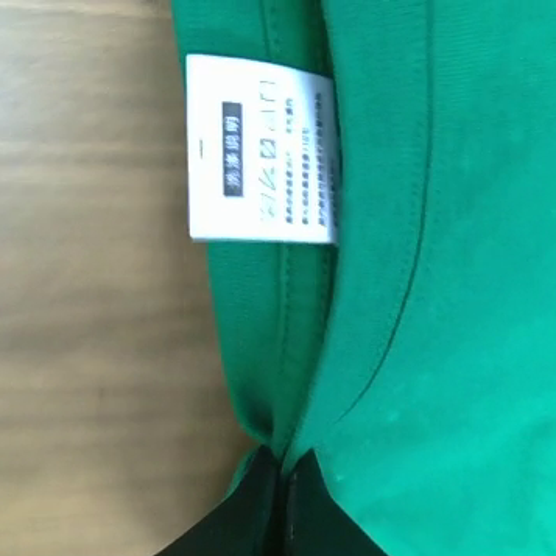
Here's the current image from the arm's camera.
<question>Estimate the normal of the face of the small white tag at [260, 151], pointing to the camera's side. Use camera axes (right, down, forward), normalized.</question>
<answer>(0.38, 0.15, -0.91)</answer>
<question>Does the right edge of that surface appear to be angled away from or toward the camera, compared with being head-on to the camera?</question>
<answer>away</answer>
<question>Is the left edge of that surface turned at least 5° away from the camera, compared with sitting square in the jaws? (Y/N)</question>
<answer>N</answer>
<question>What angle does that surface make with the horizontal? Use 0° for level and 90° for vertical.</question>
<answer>25°</answer>
